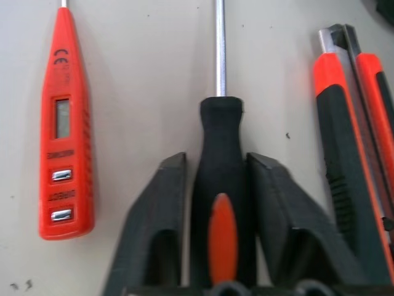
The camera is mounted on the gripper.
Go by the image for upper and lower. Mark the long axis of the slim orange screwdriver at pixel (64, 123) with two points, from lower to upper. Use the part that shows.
(64, 238) and (66, 0)
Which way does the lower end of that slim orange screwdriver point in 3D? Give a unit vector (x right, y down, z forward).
(0.18, 0.93, -0.34)
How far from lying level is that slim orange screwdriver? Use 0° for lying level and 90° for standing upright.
5 degrees
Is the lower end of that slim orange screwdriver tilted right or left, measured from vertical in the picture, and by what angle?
0 degrees
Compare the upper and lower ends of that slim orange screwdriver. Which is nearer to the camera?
the lower end
